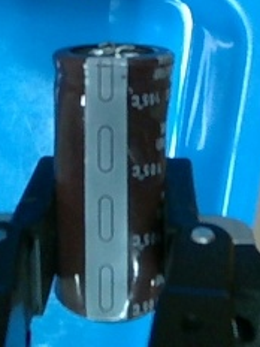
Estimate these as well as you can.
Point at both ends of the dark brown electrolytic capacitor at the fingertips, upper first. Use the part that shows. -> x=111, y=44 and x=104, y=321
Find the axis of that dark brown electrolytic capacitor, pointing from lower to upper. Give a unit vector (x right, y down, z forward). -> [0.02, -0.94, -0.34]
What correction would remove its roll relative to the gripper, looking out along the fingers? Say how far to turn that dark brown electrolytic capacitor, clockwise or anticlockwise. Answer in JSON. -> {"turn": "anticlockwise", "degrees": 3}
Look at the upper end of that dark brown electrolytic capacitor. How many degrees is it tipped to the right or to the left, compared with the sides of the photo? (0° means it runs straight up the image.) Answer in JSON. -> {"direction": "right", "degrees": 1}
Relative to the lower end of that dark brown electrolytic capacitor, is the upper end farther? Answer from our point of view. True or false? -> false
